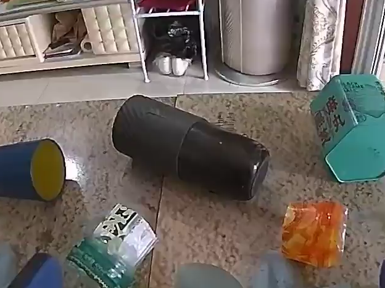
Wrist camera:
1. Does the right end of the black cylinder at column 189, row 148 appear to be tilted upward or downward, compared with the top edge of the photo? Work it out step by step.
Ends: right column 263, row 178; left column 116, row 116
Result: downward
